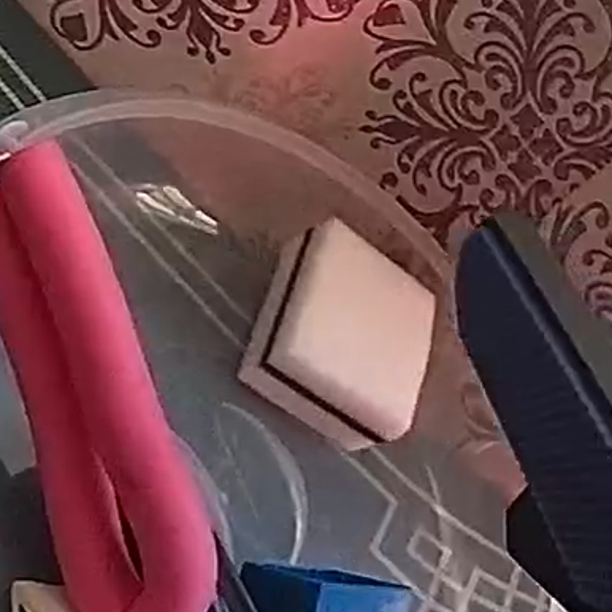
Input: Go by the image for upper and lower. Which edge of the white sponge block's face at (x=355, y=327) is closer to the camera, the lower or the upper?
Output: The lower edge
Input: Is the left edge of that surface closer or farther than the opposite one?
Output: Closer
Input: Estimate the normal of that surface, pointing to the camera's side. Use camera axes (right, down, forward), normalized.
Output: [0.58, -0.33, -0.75]
